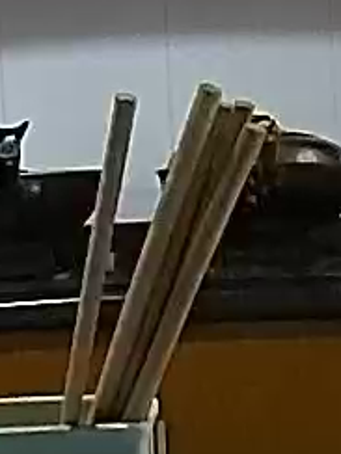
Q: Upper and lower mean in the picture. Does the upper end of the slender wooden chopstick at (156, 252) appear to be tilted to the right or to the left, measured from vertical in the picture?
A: Right
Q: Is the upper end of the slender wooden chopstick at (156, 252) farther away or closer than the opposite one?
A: Closer
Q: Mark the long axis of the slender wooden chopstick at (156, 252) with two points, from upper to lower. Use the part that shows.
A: (215, 85) and (99, 422)
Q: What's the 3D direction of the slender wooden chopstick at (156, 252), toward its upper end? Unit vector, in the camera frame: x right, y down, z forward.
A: (0.30, -0.89, -0.36)
